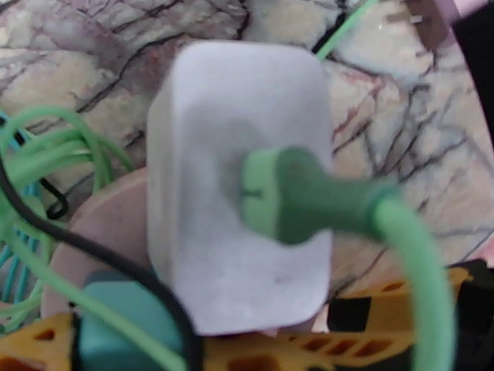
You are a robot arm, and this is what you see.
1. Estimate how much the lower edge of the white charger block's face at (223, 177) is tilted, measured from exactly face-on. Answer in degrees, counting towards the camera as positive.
-2
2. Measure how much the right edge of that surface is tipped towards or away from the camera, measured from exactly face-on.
away by 10°
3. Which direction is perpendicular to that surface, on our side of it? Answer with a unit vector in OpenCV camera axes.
[0.23, 0.05, -0.97]
